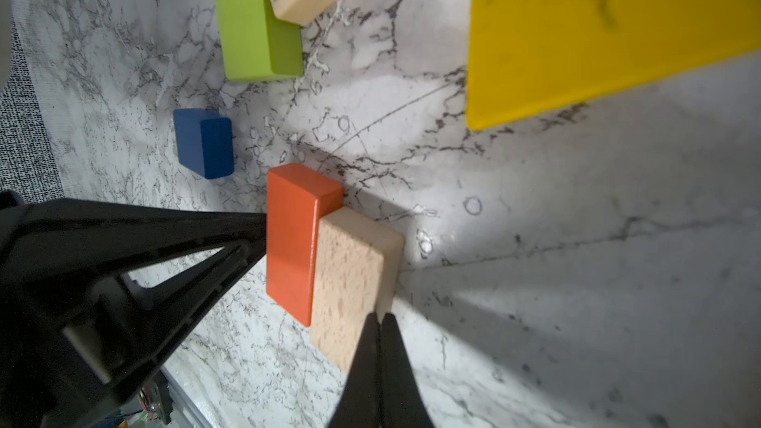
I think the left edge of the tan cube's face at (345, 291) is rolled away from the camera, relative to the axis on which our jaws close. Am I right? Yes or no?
yes
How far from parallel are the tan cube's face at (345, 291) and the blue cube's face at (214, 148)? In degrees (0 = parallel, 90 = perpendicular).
89°
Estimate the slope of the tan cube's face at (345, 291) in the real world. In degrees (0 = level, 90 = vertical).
1°
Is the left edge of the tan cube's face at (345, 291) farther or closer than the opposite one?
farther
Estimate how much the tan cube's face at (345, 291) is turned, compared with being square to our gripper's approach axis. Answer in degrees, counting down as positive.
-14
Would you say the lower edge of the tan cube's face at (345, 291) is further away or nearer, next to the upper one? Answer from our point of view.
further away
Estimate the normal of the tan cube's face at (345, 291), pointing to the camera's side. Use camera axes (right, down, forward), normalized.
x=-0.55, y=0.30, z=-0.78
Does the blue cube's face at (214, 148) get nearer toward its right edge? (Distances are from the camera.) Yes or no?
no
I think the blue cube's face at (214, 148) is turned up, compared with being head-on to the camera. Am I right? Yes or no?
no
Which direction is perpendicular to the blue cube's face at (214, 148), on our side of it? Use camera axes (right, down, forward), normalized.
x=0.82, y=0.32, z=-0.48
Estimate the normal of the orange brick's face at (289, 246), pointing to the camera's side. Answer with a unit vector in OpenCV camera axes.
x=-0.57, y=0.30, z=-0.76
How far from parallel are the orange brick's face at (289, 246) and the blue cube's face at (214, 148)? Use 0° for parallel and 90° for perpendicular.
89°
